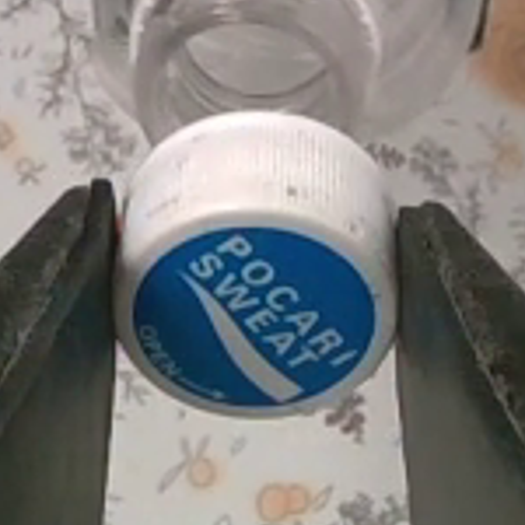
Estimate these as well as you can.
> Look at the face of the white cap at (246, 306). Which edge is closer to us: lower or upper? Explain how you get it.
Normal (right, down, forward): (0.01, 0.60, -0.80)
Result: the upper edge
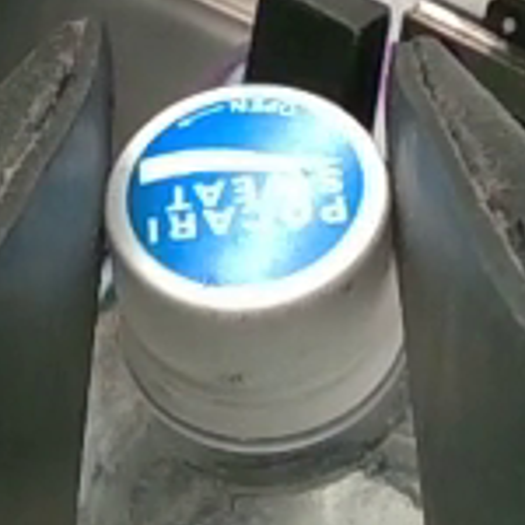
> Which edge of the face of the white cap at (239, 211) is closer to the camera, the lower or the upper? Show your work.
Normal (right, down, forward): (-0.08, -0.53, -0.85)
Result: the lower edge
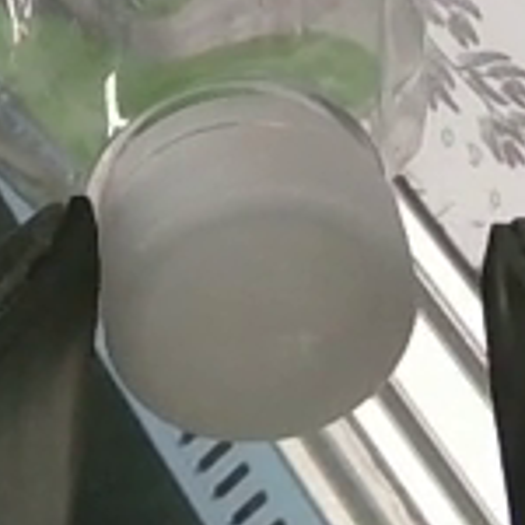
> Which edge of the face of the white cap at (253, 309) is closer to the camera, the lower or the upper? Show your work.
Normal (right, down, forward): (0.08, 0.50, -0.86)
Result: the upper edge
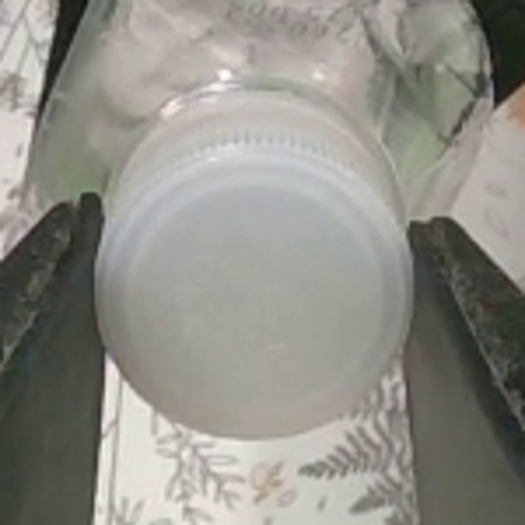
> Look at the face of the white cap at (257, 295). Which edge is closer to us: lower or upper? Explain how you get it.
Normal (right, down, forward): (0.02, 0.32, -0.95)
Result: the upper edge
